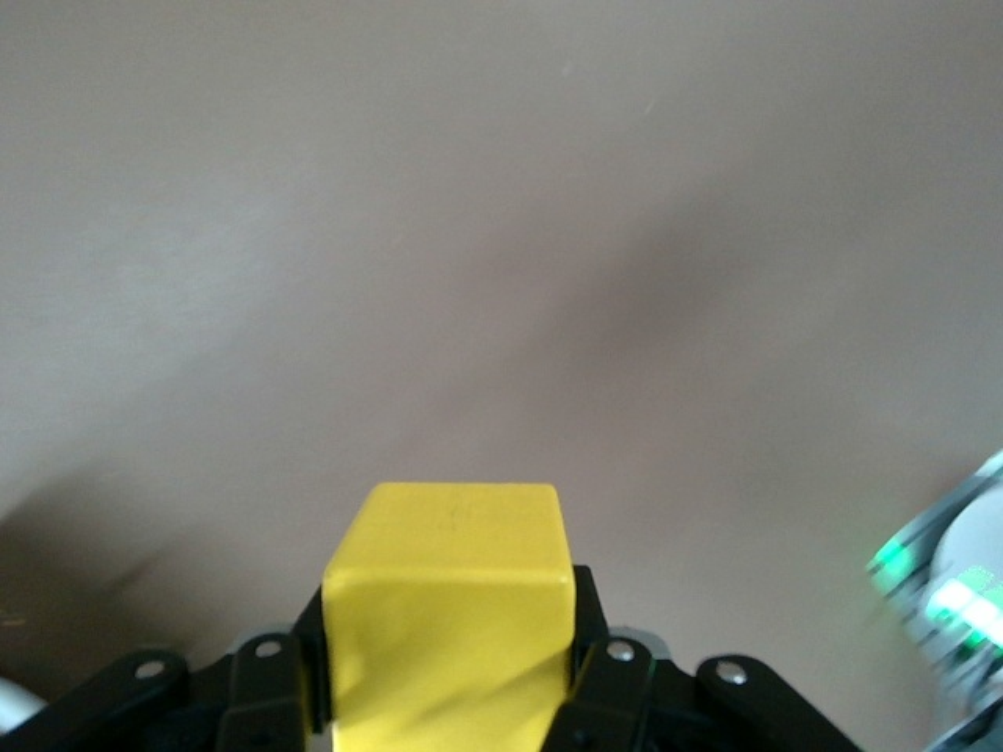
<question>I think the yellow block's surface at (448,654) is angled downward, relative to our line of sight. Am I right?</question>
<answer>Yes.</answer>
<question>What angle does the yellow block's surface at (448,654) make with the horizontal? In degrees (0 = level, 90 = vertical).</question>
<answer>12 degrees.</answer>
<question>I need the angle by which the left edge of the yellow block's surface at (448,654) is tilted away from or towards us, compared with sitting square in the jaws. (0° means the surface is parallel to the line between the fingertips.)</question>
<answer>2 degrees away from us.</answer>
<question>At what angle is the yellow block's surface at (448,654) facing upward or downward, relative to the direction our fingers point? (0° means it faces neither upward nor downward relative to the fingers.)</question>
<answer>2 degrees downward.</answer>
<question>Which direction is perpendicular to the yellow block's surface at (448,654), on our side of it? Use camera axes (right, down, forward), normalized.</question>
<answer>x=-0.03, y=0.15, z=-0.99</answer>
